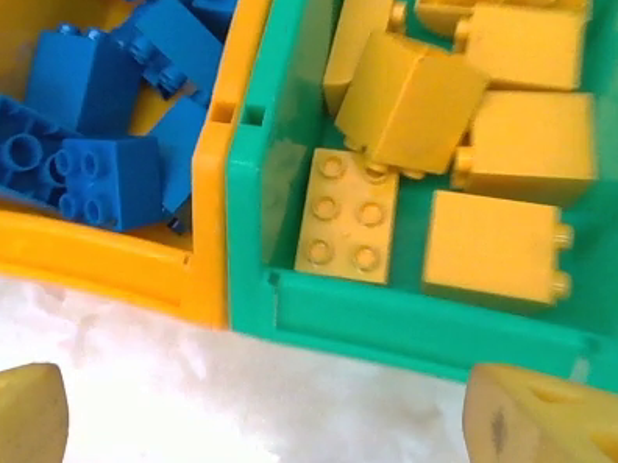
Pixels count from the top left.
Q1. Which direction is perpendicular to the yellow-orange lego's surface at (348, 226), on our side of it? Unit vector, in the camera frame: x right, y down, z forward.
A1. [-0.12, -0.24, -0.96]

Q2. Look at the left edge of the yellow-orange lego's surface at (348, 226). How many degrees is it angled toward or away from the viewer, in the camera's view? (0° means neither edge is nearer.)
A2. away by 4 degrees

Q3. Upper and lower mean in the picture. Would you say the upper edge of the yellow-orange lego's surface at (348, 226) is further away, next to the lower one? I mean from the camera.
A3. yes

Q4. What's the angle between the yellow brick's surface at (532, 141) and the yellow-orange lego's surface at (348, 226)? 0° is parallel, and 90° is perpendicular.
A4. 4 degrees

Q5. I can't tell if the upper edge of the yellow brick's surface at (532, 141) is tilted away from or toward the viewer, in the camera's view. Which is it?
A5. away

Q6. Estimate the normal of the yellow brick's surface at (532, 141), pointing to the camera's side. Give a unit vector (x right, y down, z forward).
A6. [-0.08, -0.29, -0.95]

